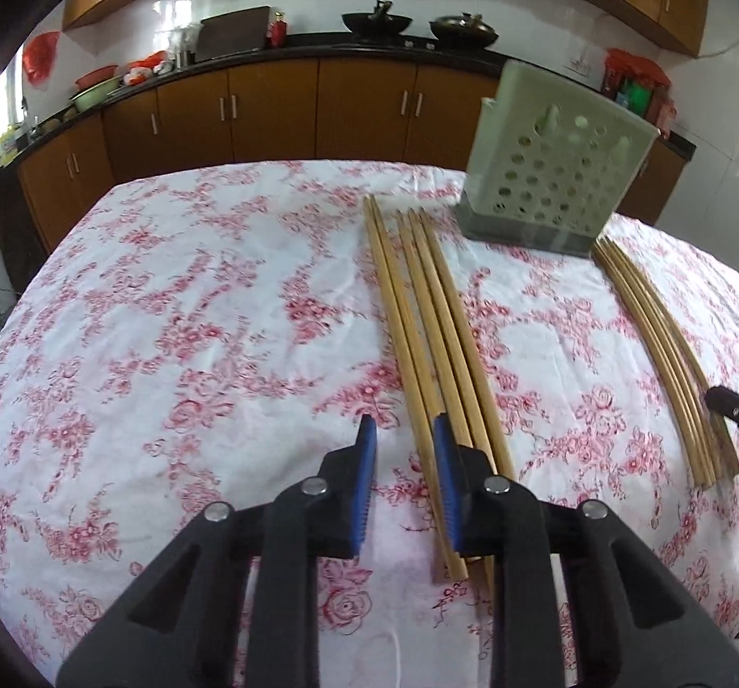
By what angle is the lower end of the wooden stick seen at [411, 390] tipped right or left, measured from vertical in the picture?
Right by 13 deg
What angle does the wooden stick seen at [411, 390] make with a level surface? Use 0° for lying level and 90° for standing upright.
0 deg
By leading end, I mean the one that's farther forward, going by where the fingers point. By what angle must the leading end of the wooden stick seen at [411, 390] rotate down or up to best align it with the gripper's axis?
Turn it down by 39 deg
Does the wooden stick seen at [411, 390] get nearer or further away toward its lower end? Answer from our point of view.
Nearer
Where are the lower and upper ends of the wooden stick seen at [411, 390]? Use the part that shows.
[455, 581] and [367, 197]
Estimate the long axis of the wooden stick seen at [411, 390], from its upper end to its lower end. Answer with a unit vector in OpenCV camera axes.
[0.13, 0.79, -0.59]
